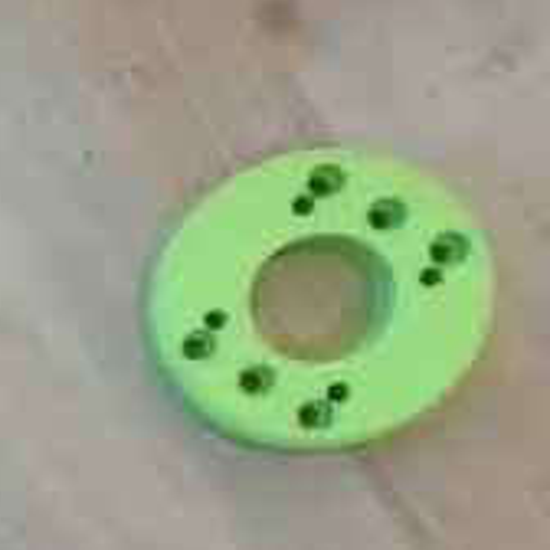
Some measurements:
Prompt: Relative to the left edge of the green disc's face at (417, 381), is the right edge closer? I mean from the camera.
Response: Nope.

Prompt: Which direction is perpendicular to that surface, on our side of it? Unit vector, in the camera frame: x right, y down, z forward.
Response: (0.27, -0.16, -0.95)

